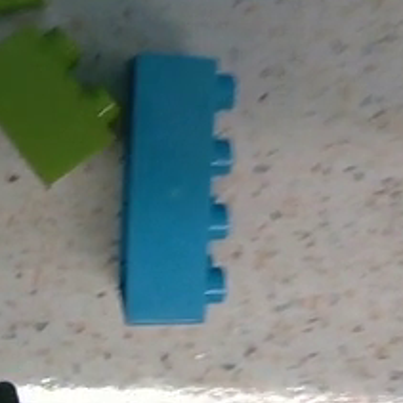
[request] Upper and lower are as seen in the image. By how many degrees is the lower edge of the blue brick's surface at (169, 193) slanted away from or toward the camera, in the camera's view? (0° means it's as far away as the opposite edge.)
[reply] away from the camera by 8 degrees
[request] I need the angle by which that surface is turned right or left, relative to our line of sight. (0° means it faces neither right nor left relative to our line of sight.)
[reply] right by 7 degrees
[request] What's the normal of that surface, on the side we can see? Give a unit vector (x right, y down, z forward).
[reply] [0.17, 0.15, -0.98]
